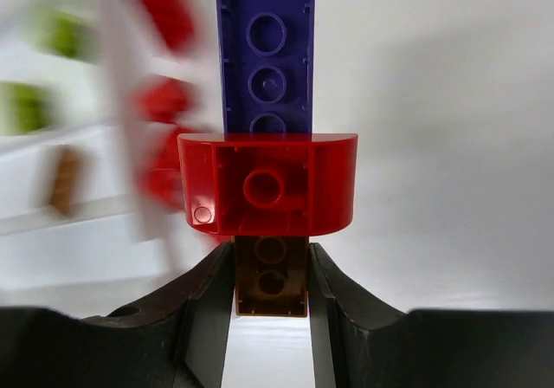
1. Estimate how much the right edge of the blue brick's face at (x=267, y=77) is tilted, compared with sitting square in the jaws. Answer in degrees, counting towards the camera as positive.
7
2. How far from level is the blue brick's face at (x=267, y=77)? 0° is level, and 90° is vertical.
16 degrees
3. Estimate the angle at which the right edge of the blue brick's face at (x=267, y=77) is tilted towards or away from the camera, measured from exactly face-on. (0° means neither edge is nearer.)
10 degrees towards the camera
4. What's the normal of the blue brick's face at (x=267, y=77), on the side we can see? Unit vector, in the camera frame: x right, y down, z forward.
(-0.15, 0.34, -0.93)
